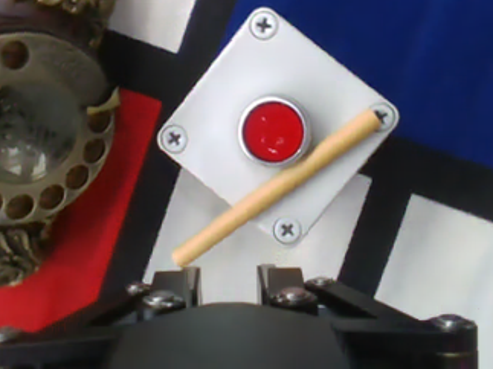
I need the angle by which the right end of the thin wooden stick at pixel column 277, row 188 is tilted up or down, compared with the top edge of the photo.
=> 36 degrees up
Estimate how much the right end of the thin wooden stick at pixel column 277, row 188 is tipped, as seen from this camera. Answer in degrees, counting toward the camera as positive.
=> 9
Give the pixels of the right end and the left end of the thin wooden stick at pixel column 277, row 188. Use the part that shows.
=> column 377, row 116 and column 175, row 261
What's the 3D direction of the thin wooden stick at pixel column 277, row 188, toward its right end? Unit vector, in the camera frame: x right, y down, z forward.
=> [0.80, -0.57, -0.18]
